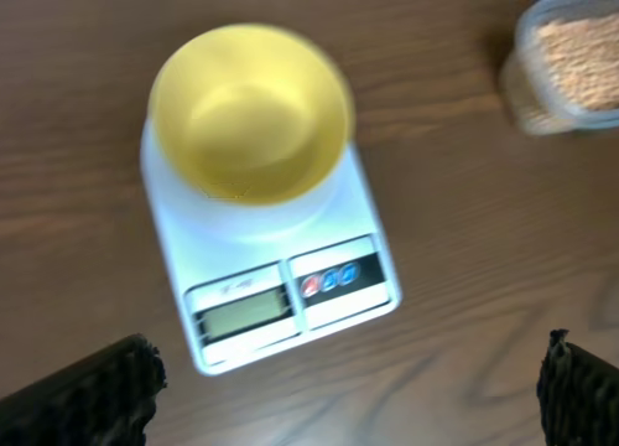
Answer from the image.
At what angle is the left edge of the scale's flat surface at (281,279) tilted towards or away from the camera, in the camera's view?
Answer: towards by 4 deg
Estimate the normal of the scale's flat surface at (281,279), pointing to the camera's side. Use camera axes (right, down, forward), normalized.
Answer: x=0.14, y=-0.10, z=-0.98
